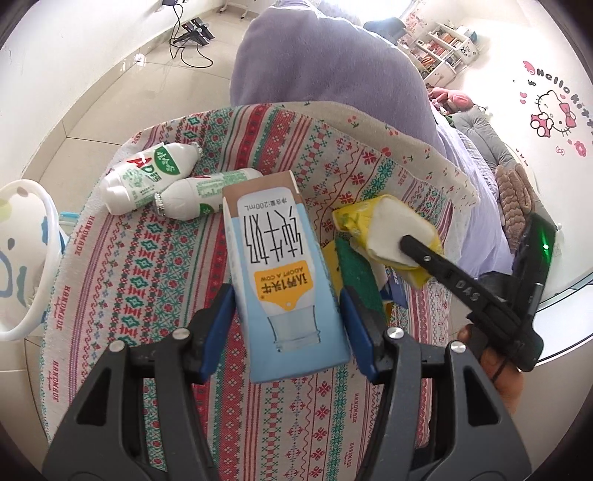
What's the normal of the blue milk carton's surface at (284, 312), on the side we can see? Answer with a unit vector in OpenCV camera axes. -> (0.00, -0.37, -0.93)
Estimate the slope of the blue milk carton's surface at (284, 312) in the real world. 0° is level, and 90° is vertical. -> 30°
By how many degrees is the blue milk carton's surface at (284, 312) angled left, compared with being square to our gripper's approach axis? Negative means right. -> 4
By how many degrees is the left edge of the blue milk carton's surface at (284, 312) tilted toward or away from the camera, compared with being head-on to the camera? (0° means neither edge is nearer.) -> 3° away from the camera
